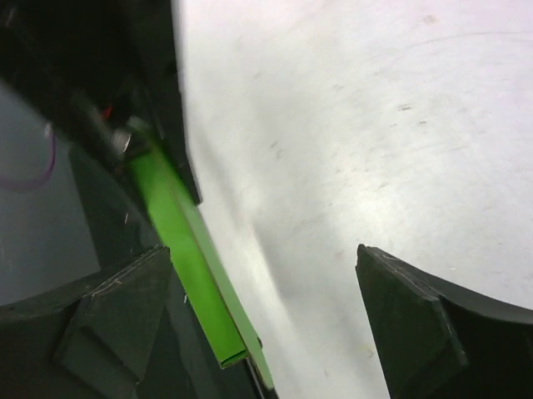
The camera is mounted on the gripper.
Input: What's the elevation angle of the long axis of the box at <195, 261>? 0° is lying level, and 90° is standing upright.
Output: 14 deg.
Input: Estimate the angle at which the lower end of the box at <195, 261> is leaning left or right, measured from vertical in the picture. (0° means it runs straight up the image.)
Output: Right by 25 deg.
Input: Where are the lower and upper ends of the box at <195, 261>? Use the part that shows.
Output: <260, 396> and <136, 135>
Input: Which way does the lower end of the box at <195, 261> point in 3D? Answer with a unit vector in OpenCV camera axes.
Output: [0.44, 0.90, -0.02]
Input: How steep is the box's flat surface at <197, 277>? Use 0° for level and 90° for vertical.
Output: 14 deg.
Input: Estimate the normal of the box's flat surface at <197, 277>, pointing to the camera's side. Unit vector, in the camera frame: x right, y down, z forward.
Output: [-0.07, -0.01, -1.00]
